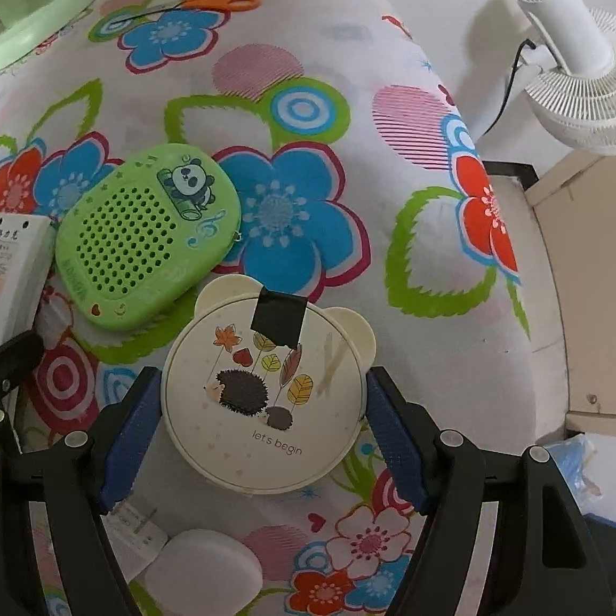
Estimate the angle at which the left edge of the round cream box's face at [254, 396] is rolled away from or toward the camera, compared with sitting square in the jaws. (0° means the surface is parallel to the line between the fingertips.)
1 deg away
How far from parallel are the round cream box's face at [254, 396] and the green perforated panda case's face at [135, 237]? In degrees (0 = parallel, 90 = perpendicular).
6 deg
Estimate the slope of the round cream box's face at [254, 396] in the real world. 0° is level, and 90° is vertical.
5 deg
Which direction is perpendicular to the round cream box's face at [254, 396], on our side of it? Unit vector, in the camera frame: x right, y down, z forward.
(0.11, -0.22, -0.97)
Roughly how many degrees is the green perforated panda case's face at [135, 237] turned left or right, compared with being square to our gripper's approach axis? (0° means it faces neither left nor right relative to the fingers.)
3 deg left
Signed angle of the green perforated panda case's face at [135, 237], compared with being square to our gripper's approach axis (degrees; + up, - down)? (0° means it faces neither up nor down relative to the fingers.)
25
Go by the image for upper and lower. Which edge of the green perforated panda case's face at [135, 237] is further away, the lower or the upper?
upper
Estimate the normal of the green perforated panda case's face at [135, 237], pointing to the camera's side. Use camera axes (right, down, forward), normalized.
(0.09, -0.12, -0.99)
